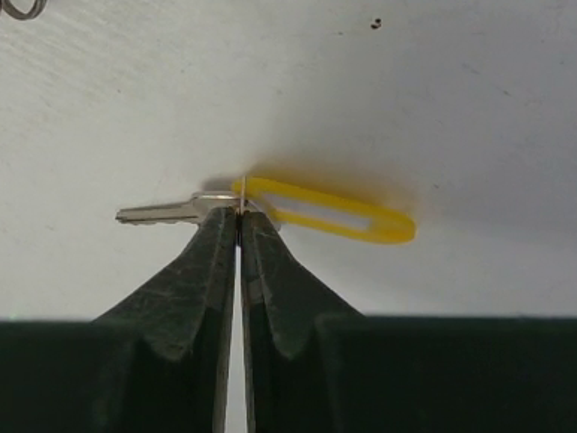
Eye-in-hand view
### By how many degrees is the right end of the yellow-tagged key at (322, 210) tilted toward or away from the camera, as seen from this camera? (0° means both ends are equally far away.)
Away by 5°.

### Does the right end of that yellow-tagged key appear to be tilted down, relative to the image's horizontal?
Yep.

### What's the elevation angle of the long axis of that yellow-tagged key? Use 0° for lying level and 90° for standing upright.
1°.

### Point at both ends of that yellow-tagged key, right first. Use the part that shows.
(414, 236) and (233, 186)

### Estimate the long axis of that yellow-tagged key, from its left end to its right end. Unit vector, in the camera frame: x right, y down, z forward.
(0.96, 0.26, 0.04)

